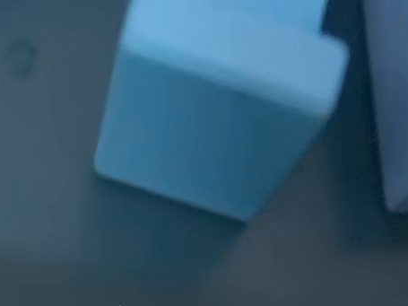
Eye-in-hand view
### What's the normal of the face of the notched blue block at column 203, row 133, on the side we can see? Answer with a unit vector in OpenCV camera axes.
[-0.15, 0.76, -0.63]

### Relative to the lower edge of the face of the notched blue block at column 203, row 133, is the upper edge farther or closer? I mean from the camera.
Closer.

